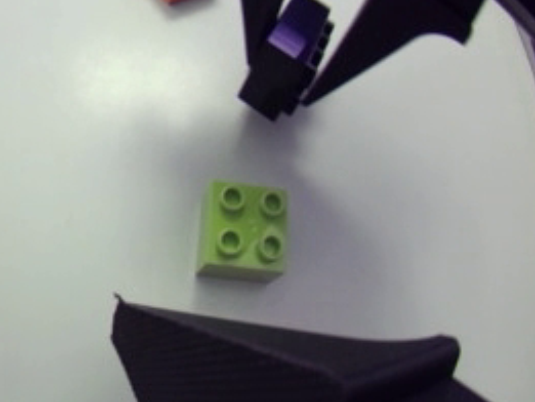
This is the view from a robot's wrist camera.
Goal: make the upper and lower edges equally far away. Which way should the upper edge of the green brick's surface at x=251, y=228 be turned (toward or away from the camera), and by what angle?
Turn it 17° toward the camera.
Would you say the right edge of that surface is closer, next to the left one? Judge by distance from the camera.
No.
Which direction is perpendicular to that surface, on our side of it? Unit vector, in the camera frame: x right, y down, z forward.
[0.33, -0.33, -0.88]
